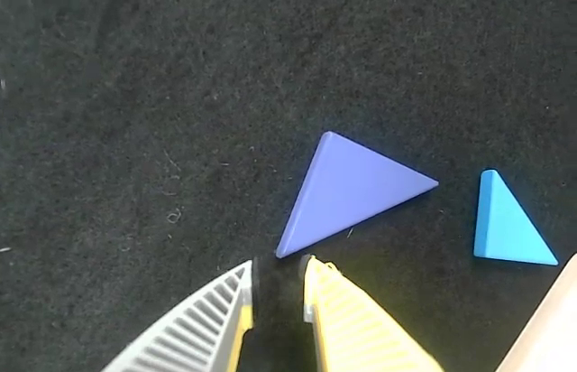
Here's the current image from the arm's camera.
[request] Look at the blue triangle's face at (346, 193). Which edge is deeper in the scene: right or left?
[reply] right
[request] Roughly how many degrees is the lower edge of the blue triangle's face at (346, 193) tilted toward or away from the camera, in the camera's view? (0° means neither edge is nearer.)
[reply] 0°
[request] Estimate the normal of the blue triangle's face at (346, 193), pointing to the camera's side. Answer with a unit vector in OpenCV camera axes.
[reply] x=0.19, y=-0.03, z=-0.98
